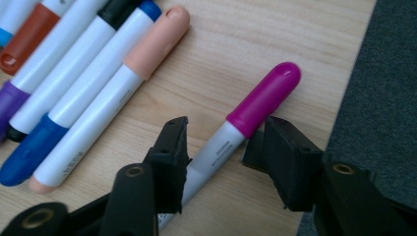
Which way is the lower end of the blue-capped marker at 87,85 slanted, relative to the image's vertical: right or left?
Left.
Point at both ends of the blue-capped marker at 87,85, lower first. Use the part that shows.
5,185 and 154,3
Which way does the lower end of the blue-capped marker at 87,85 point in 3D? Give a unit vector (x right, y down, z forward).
x=-0.62, y=0.79, z=-0.04
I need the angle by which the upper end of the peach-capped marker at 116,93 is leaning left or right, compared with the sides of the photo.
Right by 39°.
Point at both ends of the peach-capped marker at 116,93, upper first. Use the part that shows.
185,9 and 36,192
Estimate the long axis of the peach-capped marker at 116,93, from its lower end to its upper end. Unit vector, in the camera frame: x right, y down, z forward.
x=0.63, y=-0.78, z=0.00
